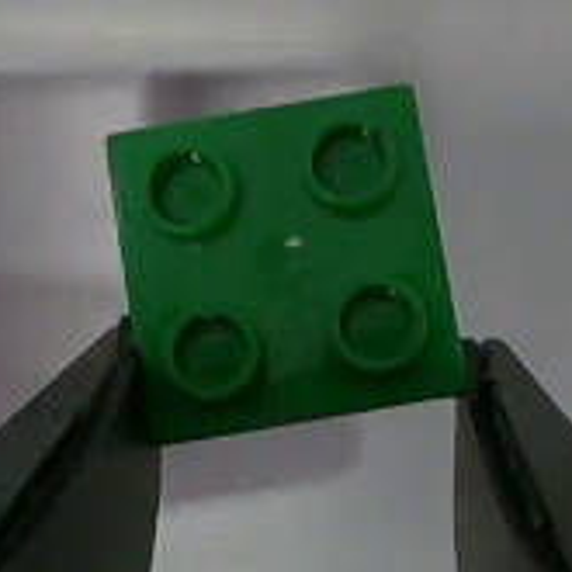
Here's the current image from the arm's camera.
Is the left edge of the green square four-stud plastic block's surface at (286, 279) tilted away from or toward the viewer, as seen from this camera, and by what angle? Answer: 3 deg away from the viewer
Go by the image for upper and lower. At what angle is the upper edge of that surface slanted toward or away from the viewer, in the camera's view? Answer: 3 deg away from the viewer
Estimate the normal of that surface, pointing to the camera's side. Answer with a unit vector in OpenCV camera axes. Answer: (-0.05, -0.05, -1.00)
